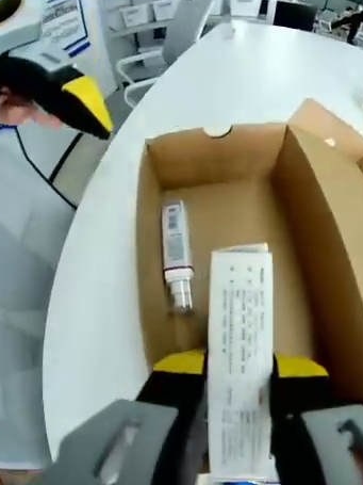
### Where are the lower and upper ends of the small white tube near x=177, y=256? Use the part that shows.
x=184, y=311 and x=173, y=200

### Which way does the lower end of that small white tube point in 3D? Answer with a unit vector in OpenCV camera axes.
(0.09, 0.92, -0.38)

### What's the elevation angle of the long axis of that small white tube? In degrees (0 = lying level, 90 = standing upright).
3°

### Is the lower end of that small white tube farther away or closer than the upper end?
Closer

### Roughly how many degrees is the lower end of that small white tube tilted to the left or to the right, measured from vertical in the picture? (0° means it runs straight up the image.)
Right by 6°

